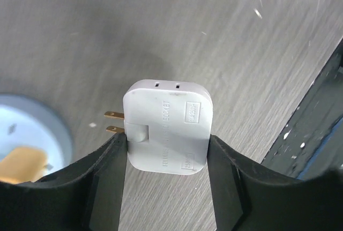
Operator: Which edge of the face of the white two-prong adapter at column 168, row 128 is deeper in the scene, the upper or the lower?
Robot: the lower edge
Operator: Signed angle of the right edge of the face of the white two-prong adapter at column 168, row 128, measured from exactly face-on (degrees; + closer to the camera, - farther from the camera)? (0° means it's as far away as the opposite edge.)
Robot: 7
